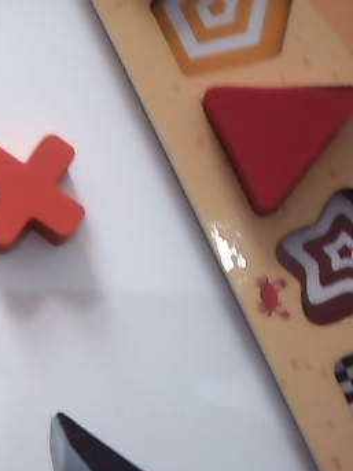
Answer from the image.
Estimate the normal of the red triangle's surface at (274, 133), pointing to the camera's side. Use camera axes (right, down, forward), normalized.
[-0.01, -0.03, -1.00]
